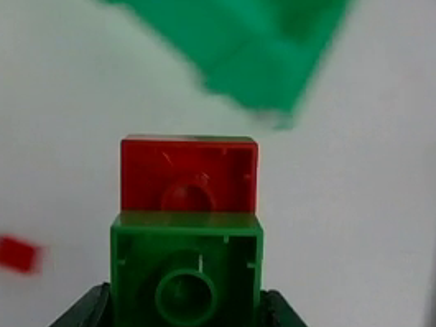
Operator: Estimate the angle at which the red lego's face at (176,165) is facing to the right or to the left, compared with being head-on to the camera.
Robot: 3° right
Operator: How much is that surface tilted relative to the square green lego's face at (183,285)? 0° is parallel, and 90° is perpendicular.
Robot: 5°
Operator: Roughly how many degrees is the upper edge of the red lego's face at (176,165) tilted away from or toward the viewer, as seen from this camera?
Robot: 5° toward
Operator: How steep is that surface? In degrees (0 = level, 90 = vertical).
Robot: 34°
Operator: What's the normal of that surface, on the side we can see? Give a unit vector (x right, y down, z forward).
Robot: [0.11, 0.08, -0.99]
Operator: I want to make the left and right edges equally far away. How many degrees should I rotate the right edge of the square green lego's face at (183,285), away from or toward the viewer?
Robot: 0°
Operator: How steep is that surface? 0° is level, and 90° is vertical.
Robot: 35°
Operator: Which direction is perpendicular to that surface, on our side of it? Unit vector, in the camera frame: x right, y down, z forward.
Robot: [0.06, 0.02, -1.00]
